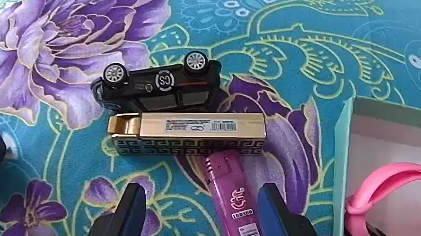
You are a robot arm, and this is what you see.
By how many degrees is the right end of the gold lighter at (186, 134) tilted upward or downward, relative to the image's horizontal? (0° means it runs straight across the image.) 0°
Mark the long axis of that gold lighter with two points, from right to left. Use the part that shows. (265, 133) and (108, 133)
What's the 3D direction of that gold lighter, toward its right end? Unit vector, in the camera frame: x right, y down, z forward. x=1.00, y=-0.01, z=0.02
